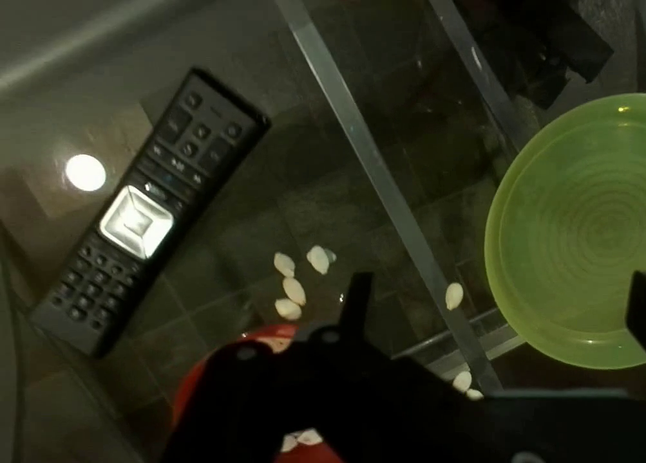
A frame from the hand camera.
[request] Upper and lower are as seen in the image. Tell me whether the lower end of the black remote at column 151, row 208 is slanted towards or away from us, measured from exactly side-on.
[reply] away from us
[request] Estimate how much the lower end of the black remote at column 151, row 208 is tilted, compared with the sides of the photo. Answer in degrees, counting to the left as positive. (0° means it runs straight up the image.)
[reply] 32
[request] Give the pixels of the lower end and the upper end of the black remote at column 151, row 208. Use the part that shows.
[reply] column 66, row 346 and column 226, row 86
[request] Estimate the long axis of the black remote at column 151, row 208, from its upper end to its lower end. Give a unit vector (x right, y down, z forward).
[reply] [-0.54, 0.81, 0.24]
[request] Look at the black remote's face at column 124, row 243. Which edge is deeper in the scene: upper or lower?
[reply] the lower edge
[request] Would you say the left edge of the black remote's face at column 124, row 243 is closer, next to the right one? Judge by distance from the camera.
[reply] no
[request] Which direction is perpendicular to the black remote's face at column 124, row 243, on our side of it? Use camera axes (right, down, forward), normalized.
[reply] [-0.13, 0.22, -0.97]
